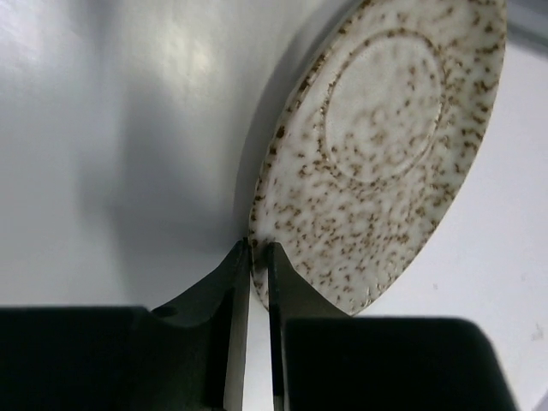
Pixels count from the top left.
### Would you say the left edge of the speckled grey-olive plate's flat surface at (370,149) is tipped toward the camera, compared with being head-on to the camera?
yes

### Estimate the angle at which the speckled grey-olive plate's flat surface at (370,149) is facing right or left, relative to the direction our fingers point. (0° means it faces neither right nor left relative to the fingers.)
25° right

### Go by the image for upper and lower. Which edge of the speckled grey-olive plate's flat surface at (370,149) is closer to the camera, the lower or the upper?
upper

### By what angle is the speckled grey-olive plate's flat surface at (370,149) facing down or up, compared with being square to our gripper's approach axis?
23° up

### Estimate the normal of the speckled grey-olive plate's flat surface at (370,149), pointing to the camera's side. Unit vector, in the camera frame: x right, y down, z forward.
(0.39, 0.42, -0.82)

